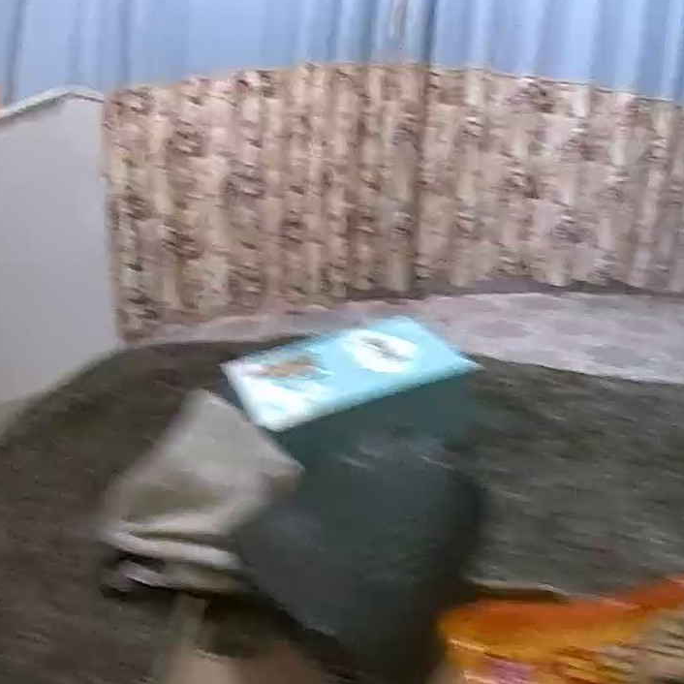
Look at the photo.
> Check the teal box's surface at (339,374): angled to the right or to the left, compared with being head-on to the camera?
Left.
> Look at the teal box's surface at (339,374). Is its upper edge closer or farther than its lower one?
Farther.
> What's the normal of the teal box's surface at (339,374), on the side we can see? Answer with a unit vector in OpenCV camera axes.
(-0.08, -0.90, -0.42)
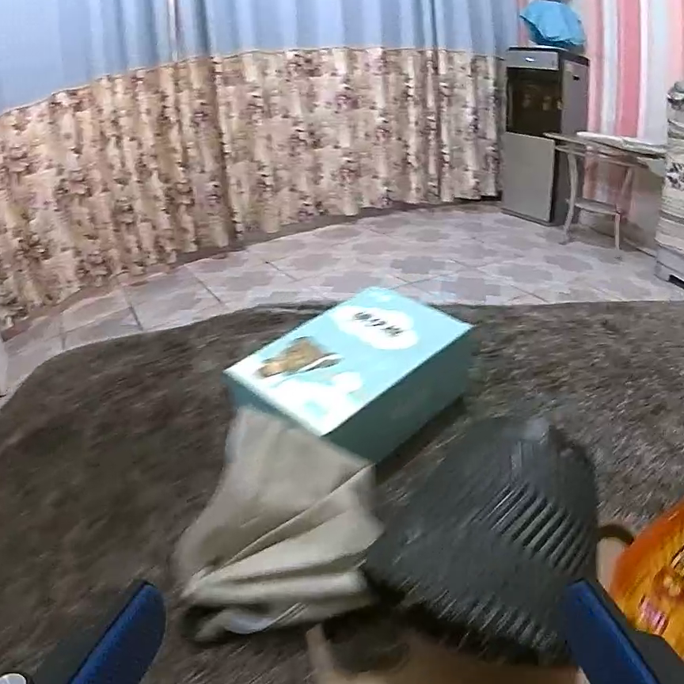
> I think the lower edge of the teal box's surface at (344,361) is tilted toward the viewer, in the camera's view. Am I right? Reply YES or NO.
YES
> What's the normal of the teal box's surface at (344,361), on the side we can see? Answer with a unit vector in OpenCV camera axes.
(-0.06, -0.82, -0.57)
